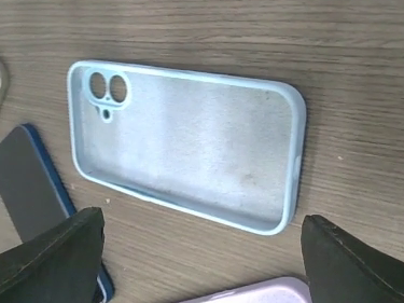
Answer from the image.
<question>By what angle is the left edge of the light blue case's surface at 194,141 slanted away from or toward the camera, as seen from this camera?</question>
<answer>35° away from the camera</answer>
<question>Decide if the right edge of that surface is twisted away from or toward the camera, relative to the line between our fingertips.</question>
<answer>toward the camera</answer>
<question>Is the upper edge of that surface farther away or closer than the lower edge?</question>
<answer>closer</answer>
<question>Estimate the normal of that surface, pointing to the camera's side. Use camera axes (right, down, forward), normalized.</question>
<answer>x=-0.55, y=0.20, z=-0.81</answer>
